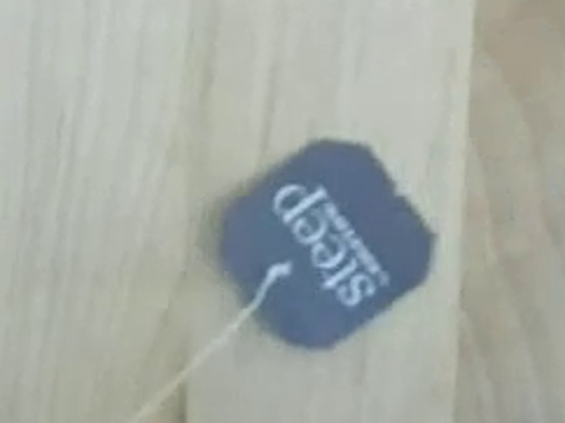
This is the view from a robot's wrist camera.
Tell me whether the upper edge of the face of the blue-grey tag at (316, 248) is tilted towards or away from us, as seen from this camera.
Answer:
Towards
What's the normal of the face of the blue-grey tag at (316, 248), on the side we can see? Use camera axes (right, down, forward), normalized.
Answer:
(0.01, 0.15, -0.99)
